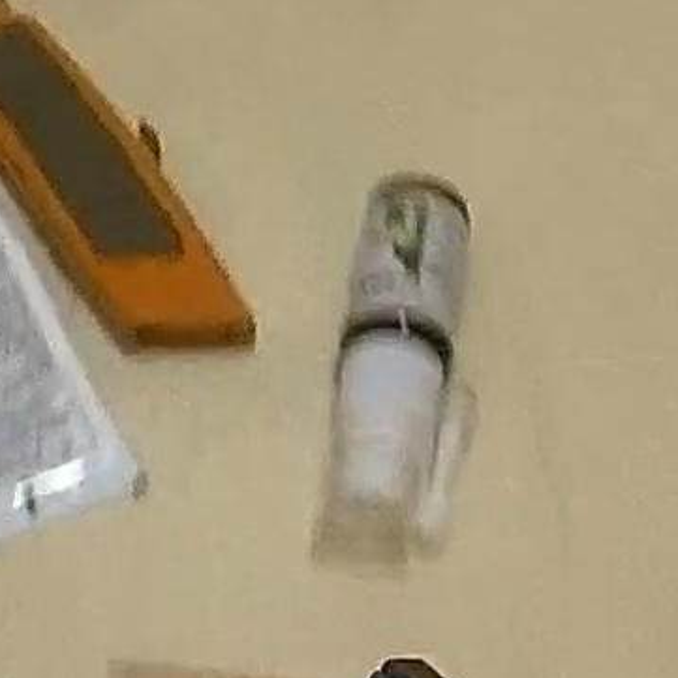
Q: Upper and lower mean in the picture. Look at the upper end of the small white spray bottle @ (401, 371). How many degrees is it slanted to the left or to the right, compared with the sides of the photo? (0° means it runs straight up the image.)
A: Right by 6°.
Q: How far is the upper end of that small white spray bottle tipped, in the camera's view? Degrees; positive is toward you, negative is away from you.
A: -31
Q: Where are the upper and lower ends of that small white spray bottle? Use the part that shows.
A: (421, 174) and (376, 568)
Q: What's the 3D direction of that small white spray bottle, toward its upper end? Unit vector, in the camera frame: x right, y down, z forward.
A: [0.12, -0.84, 0.52]
